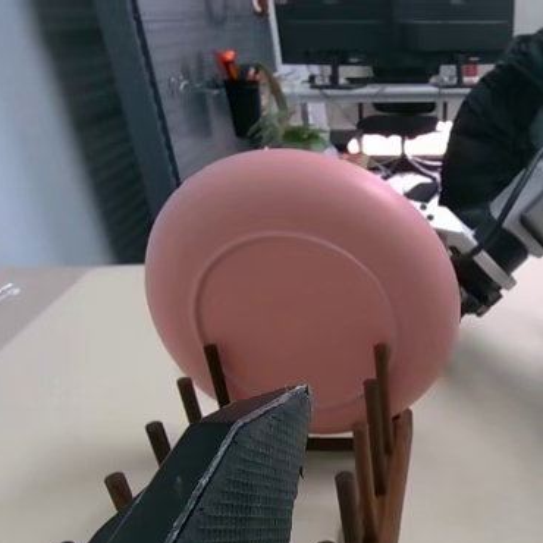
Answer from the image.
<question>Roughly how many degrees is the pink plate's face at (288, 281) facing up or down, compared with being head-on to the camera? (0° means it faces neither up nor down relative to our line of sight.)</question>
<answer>down by 25°</answer>
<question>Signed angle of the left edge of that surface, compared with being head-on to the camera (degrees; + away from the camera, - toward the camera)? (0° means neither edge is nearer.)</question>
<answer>15</answer>
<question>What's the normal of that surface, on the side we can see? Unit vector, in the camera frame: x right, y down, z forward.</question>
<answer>(-0.27, 0.40, -0.88)</answer>
